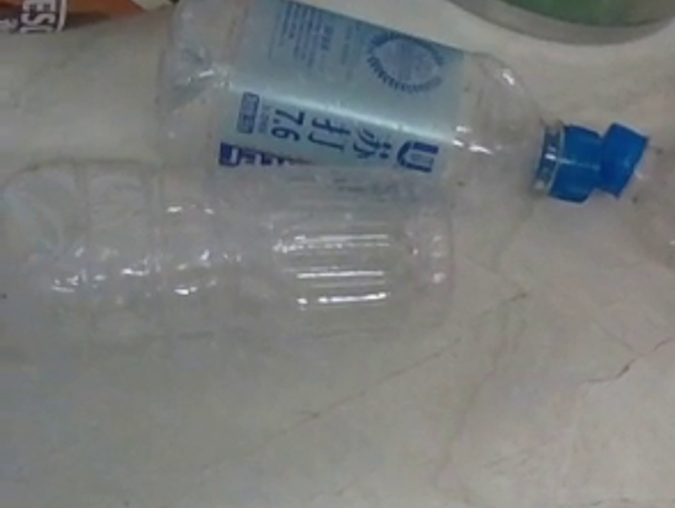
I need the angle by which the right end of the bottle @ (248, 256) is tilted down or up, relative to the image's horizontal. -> 0 degrees
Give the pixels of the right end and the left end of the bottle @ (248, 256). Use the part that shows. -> (451, 254) and (0, 257)
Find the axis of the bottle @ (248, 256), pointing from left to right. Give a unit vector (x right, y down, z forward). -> [0.99, -0.01, 0.17]
